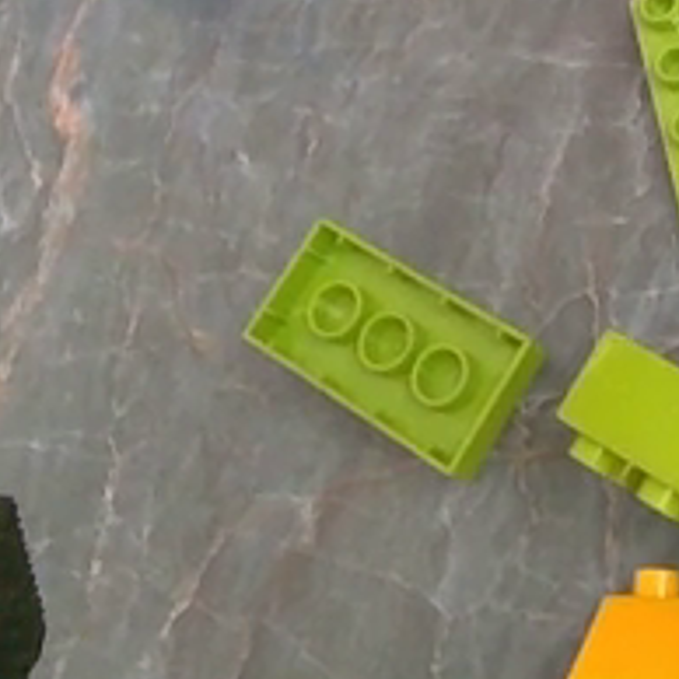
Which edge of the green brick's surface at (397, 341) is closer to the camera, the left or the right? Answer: right
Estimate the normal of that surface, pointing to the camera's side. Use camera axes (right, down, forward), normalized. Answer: x=-0.49, y=-0.25, z=-0.83
